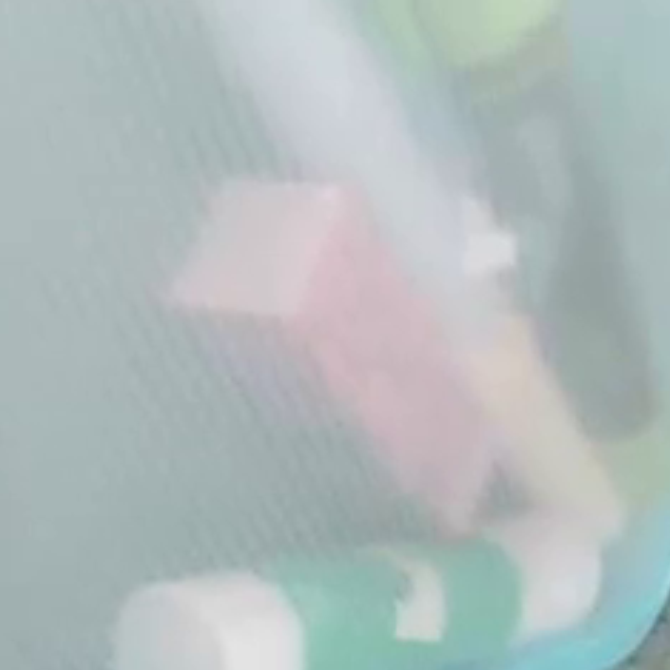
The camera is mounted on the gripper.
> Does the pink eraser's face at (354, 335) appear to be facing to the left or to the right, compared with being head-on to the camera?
Right
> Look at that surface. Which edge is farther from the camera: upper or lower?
Upper
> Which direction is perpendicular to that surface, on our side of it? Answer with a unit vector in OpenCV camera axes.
[0.49, -0.15, -0.86]
